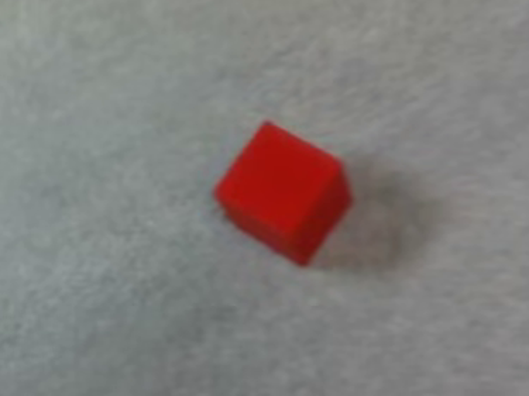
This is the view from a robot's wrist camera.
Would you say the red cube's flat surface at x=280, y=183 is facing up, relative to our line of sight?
Yes.
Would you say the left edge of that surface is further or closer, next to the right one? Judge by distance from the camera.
Further.
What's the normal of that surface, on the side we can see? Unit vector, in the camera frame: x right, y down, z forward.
(-0.25, -0.38, -0.89)
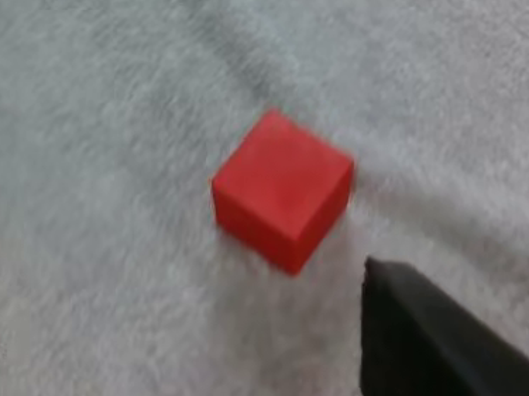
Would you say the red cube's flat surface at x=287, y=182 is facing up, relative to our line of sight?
Yes.
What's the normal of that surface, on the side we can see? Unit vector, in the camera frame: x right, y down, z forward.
(-0.02, -0.40, -0.92)
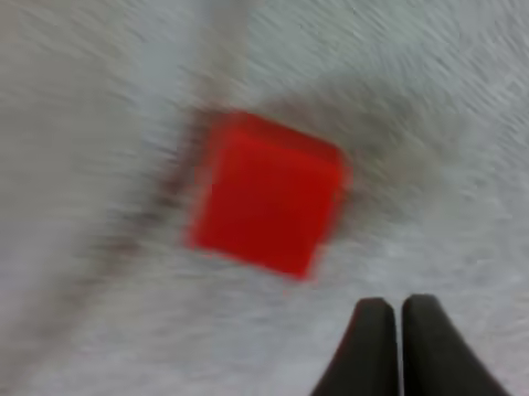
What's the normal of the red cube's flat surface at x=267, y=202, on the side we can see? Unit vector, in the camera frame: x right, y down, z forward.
(-0.09, 0.21, -0.97)
